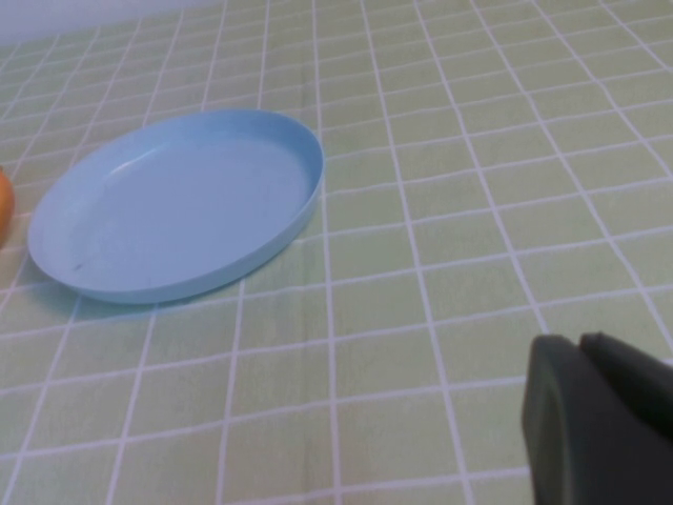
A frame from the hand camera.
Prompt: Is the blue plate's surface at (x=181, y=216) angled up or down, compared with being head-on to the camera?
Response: up

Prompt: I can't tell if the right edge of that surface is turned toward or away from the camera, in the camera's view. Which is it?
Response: toward

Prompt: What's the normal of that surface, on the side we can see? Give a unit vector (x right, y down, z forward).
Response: [-0.13, -0.74, -0.66]

